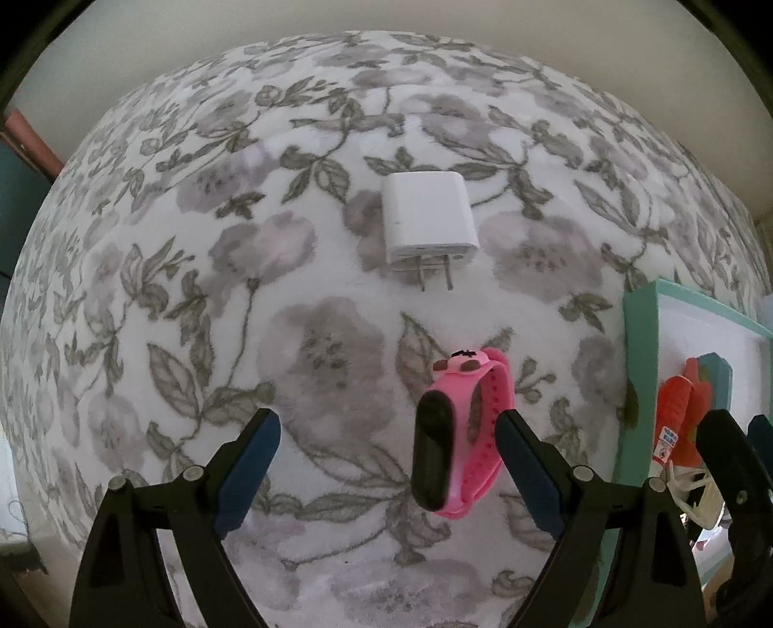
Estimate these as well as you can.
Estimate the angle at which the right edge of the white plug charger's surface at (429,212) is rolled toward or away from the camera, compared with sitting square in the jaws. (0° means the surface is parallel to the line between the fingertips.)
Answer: 3 degrees toward
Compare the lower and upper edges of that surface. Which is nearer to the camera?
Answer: lower
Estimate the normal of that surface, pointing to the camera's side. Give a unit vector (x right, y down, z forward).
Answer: [-0.04, -0.24, -0.97]
